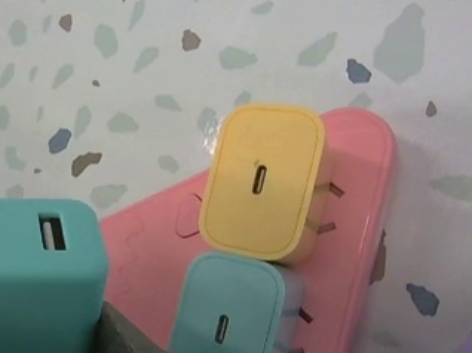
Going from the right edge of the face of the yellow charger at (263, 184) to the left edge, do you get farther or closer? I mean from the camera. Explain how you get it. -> Normal (right, down, forward): x=-0.23, y=-0.17, z=-0.96
Result: farther
